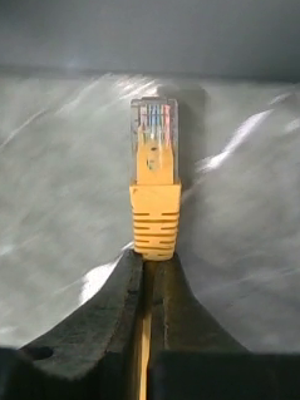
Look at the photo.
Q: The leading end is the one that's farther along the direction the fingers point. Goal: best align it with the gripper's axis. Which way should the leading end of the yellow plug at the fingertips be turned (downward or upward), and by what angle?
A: Turn it downward by 60°
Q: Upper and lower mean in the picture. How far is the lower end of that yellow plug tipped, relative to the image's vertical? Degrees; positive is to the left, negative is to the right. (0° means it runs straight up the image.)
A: -1
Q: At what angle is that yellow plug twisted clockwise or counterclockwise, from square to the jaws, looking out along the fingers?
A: 0°
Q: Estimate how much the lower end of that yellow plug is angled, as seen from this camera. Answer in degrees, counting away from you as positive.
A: 19
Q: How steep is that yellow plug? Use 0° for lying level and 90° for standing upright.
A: 0°
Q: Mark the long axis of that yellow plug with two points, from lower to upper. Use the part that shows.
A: x=155, y=260 and x=154, y=98
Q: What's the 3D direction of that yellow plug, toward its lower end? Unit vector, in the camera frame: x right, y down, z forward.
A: x=0.01, y=0.94, z=0.35
